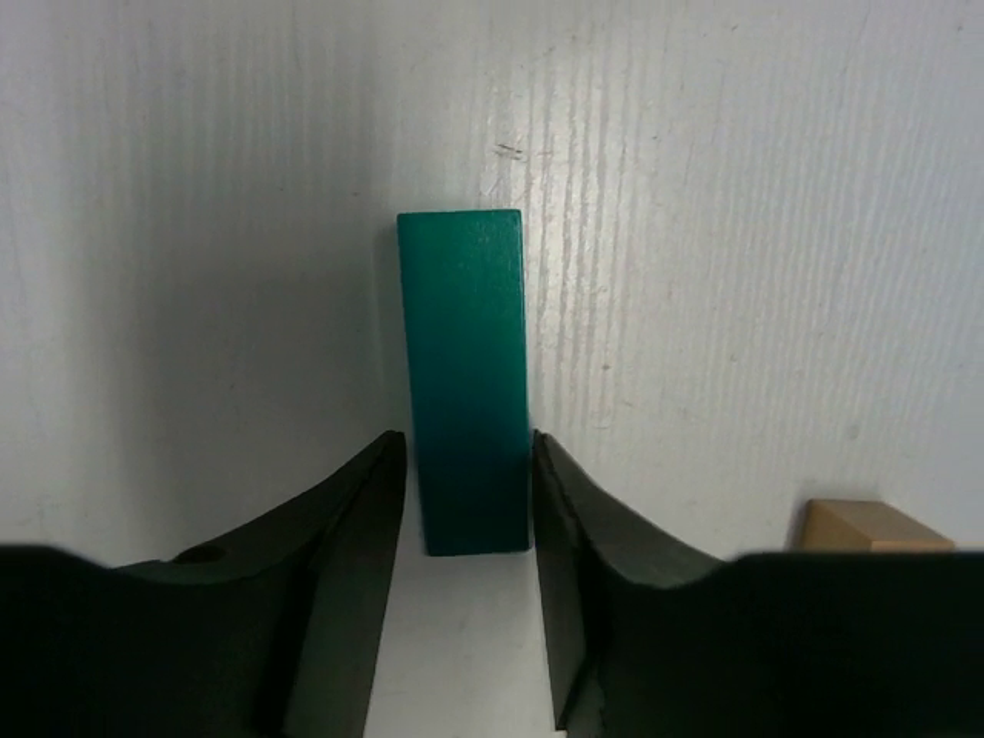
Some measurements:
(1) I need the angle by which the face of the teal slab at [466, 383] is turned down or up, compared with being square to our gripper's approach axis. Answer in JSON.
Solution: {"direction": "up", "degrees": 36}
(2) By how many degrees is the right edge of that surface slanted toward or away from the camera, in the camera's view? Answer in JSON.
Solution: {"direction": "away", "degrees": 4}
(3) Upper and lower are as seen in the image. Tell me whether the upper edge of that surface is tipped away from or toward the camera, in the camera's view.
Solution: toward
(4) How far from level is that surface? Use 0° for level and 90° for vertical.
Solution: 1 degree
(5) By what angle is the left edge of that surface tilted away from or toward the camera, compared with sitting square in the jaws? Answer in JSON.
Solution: {"direction": "toward", "degrees": 6}
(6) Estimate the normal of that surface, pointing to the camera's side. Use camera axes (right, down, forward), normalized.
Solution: x=0.11, y=0.23, z=-0.97
